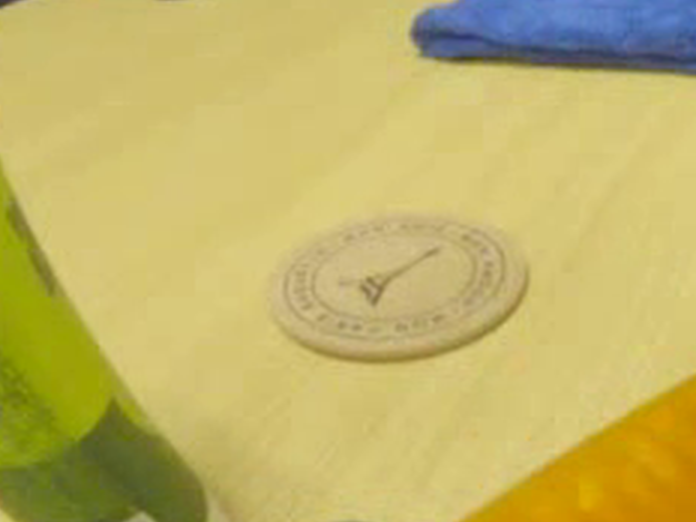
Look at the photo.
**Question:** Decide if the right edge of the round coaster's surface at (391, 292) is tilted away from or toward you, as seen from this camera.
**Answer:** toward me

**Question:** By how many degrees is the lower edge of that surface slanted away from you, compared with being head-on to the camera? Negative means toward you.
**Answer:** -56

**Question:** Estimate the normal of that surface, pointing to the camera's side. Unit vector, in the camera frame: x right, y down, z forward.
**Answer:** x=-0.23, y=-0.83, z=-0.51

